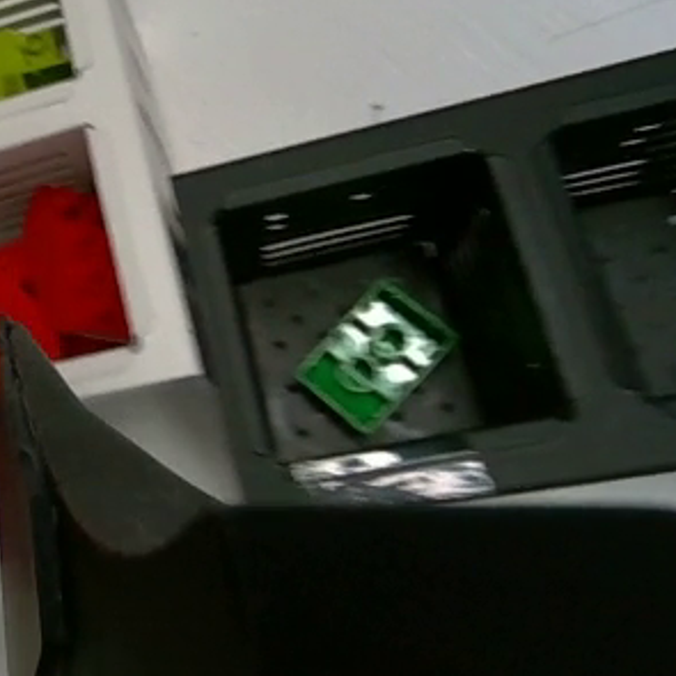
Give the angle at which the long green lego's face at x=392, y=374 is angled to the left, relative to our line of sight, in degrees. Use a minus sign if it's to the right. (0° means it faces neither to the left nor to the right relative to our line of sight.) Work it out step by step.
Normal (right, down, forward): (0.01, -0.21, -0.98)
Result: -4
